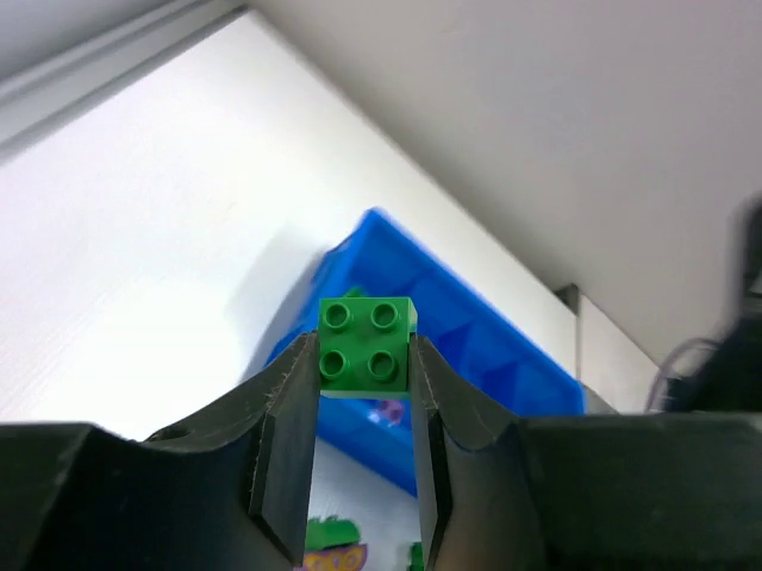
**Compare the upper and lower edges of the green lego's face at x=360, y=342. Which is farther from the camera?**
upper

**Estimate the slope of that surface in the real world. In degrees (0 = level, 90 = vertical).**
45°

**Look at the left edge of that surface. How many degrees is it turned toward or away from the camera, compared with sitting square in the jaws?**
away by 6°

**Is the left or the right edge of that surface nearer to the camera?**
right

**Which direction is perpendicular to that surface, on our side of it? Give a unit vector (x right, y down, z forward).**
x=-0.12, y=-0.40, z=-0.91

